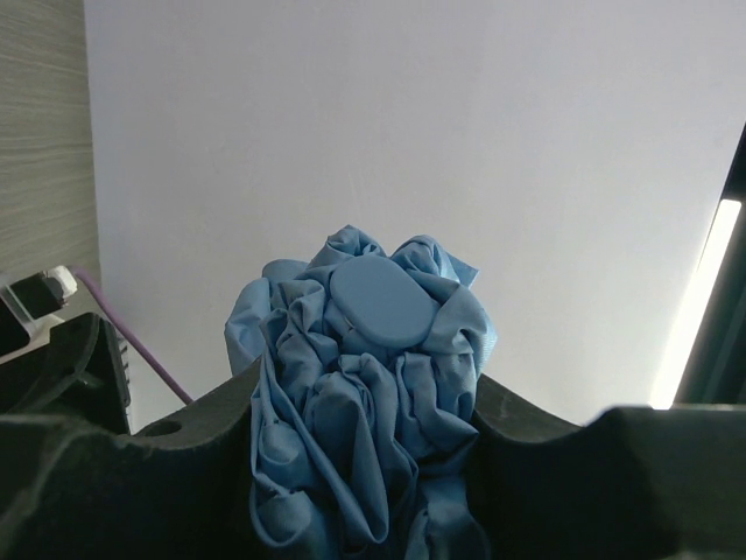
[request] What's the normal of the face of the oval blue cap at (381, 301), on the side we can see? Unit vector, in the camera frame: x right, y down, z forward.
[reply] (0.10, -0.68, -0.73)
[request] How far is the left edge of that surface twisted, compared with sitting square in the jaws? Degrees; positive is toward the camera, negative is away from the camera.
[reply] 5
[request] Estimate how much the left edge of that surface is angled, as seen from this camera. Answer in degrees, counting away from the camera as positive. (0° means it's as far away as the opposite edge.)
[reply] -9
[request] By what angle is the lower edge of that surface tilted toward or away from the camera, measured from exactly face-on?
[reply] Toward by 40 degrees.
